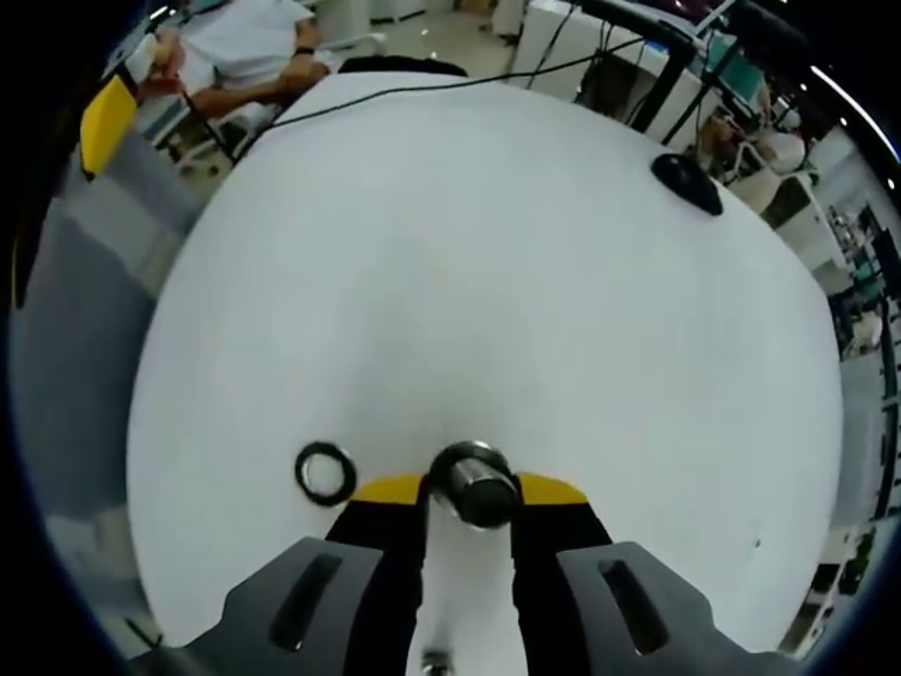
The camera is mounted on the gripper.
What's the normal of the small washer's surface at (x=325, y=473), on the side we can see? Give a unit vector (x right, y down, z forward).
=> x=0.07, y=-0.29, z=-0.95
